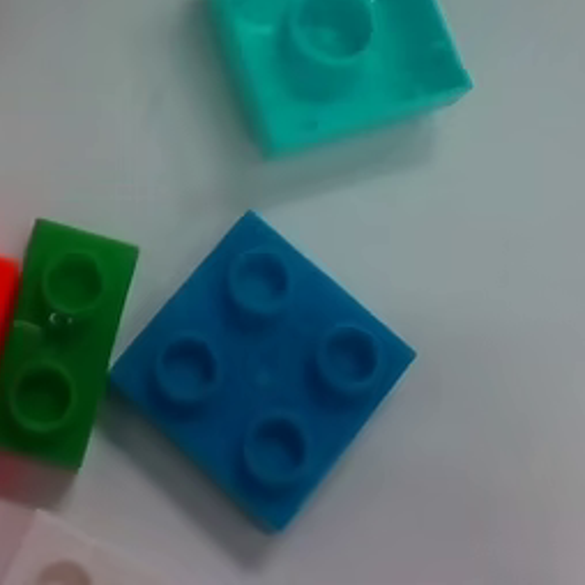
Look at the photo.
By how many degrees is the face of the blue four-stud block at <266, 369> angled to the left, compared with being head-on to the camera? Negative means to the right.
-7

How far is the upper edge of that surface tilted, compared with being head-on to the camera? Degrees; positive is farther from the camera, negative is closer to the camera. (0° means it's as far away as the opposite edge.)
7

